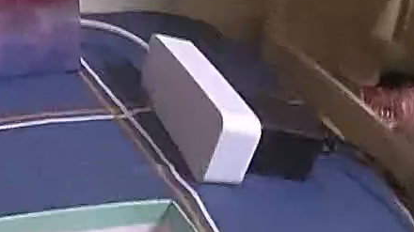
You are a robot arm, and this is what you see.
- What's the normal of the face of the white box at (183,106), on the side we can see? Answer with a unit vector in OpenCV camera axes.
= x=-0.85, y=-0.11, z=-0.52
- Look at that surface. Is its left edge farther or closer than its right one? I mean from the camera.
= farther
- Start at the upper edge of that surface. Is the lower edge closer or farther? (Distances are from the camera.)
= closer
